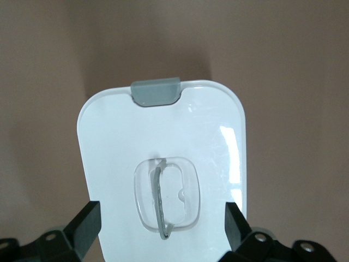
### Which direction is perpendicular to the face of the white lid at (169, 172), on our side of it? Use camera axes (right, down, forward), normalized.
(-0.01, 0.26, -0.97)

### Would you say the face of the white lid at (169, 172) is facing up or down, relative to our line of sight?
Down

